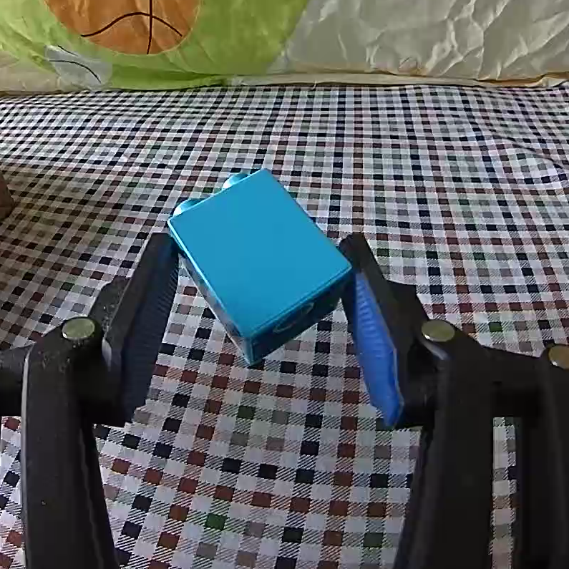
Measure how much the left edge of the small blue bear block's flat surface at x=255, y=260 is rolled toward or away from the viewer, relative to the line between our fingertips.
away from the viewer by 1 degree
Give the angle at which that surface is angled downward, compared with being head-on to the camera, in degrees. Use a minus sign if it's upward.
-25
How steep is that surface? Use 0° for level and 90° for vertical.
20 degrees
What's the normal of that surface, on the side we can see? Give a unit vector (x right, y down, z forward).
[0.04, -0.37, -0.93]
